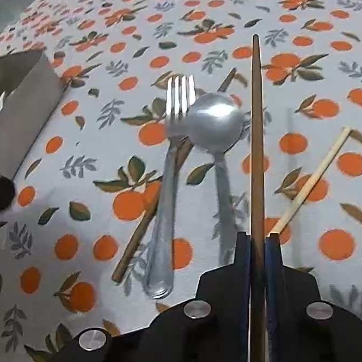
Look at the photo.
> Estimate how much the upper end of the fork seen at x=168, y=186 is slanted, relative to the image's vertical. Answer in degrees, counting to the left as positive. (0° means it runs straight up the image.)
-6
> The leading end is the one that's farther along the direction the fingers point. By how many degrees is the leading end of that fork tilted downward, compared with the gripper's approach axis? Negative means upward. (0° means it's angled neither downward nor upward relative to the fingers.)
-39
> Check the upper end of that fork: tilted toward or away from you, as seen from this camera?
away from me
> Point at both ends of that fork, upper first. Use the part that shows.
x=183, y=74 and x=159, y=298
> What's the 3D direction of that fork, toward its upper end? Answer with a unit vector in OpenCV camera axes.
(0.08, -0.84, 0.54)
